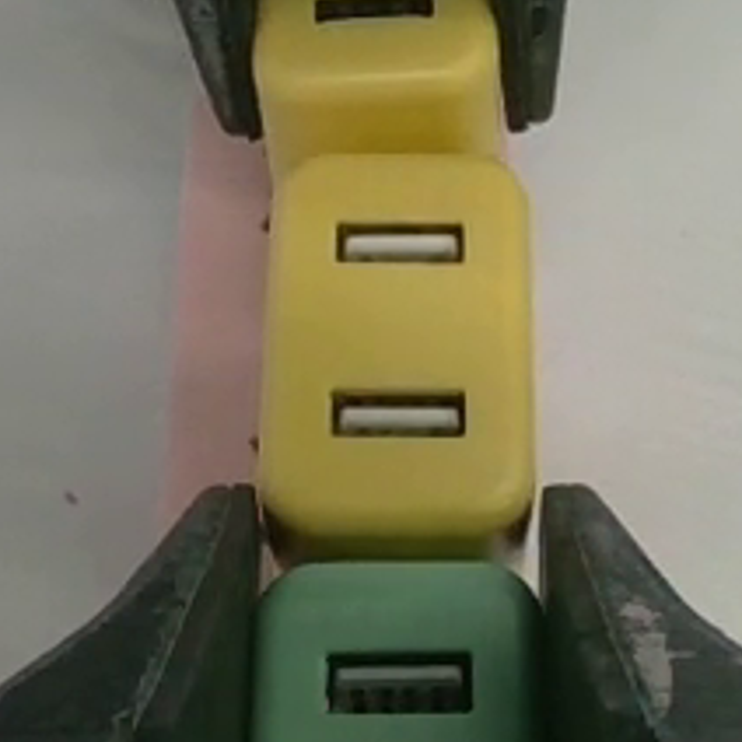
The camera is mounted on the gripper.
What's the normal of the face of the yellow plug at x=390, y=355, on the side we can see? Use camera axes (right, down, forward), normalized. x=-0.04, y=-0.43, z=-0.90
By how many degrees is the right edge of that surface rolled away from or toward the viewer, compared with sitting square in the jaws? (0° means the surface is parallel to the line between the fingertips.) Toward by 1°
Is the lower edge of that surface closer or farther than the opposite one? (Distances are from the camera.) Closer
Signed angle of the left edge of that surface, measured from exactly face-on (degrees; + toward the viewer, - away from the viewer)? -2
